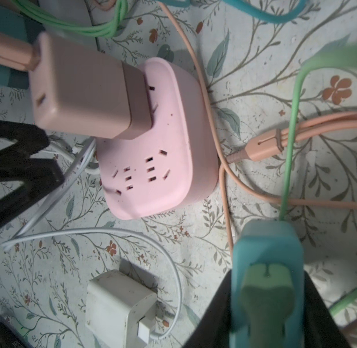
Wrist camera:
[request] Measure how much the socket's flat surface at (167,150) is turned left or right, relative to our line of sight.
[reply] Left by 50°
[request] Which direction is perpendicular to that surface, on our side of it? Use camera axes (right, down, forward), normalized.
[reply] [-0.73, 0.03, -0.68]
